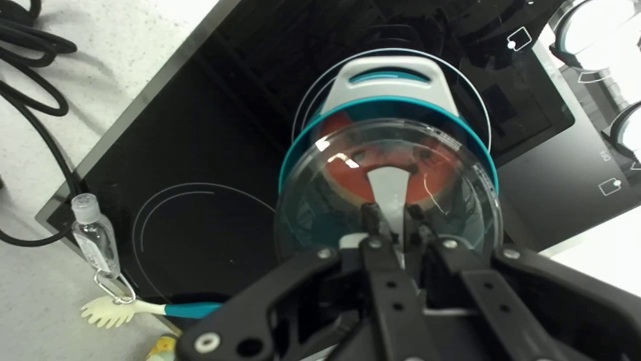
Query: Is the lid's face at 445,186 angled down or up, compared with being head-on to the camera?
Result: Down.
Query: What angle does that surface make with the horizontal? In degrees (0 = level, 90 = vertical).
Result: 16°.
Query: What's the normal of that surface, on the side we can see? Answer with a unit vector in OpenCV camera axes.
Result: [-0.06, 0.22, -0.97]
